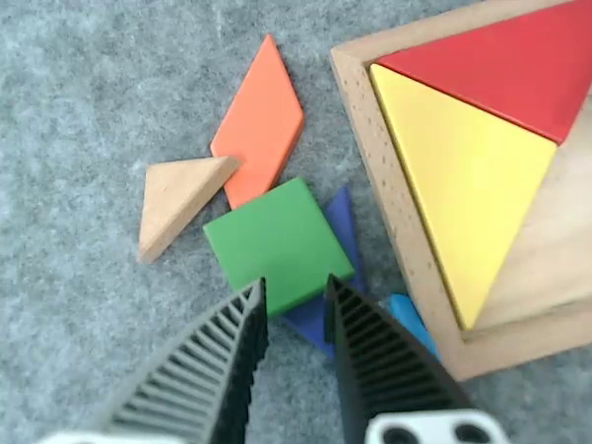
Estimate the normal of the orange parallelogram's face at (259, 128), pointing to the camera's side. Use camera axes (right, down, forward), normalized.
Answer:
[-0.13, -0.25, -0.96]
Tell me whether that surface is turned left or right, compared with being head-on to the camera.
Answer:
left
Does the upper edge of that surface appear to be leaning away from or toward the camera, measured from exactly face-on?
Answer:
away
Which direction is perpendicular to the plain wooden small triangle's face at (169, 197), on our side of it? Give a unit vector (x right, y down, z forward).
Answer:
[-0.34, -0.28, -0.90]
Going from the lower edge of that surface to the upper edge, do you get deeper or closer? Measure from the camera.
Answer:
deeper
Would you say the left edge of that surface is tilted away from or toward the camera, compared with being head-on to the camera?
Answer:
away
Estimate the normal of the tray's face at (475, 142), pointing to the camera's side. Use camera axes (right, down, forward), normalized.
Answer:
[-0.10, -0.24, -0.97]
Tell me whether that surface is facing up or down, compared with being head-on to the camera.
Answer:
up
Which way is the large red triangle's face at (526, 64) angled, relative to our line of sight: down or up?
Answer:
up
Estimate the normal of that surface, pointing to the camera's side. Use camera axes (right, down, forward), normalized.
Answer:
[-0.10, -0.25, -0.96]
